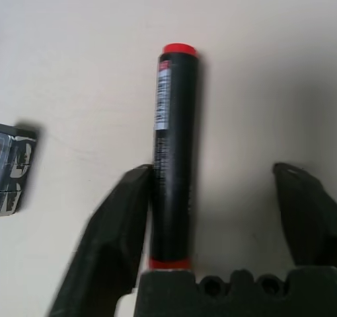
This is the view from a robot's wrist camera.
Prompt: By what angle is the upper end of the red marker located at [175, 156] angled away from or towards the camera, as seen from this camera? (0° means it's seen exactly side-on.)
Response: 2 degrees away from the camera.

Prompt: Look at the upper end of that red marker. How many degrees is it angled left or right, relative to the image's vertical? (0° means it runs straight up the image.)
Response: 3 degrees right.

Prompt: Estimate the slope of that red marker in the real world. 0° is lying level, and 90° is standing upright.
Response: 0 degrees.

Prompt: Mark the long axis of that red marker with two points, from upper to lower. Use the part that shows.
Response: [181, 43] and [170, 270]

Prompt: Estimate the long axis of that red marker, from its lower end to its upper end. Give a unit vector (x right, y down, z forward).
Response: (0.05, -1.00, 0.02)

